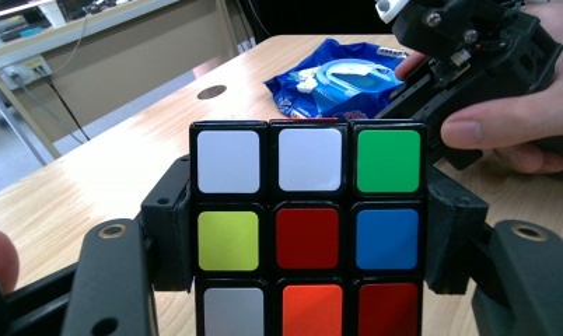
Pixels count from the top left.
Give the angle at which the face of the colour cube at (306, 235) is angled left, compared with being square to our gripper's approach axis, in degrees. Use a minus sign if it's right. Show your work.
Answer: Normal (right, down, forward): (0.02, 0.01, -1.00)
Fingers: (-0.05, -0.30, 0.95)
Result: 2
